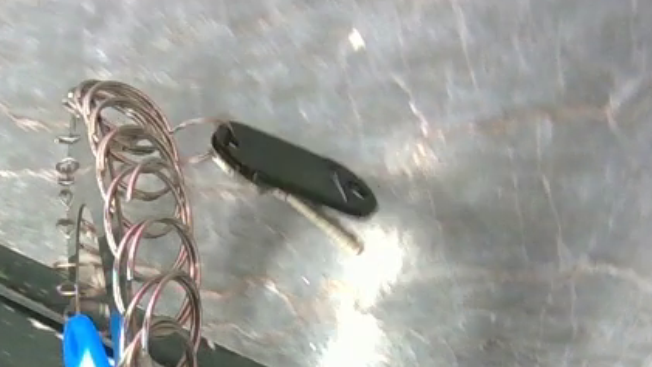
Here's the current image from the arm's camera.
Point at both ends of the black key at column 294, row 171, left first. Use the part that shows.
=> column 211, row 137 and column 378, row 206
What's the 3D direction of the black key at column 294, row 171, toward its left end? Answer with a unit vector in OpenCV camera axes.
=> (-0.86, -0.37, 0.36)
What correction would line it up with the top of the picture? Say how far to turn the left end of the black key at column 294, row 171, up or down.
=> turn it down by 22 deg
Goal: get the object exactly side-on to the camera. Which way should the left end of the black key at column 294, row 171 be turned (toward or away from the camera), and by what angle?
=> turn it toward the camera by 24 deg
